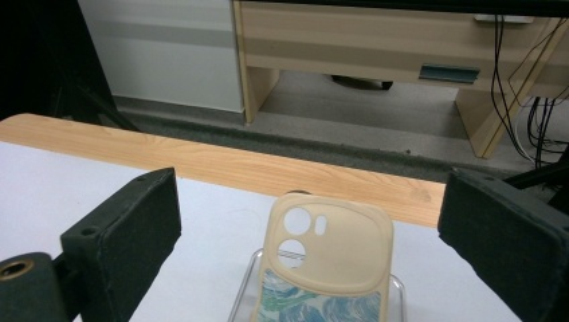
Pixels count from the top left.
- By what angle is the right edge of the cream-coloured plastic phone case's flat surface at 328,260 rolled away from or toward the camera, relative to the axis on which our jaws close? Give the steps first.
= Normal (right, down, forward): (-0.13, -0.30, -0.94)
Line between the fingertips: (1.00, 0.01, 0.01)
Result: 8° toward
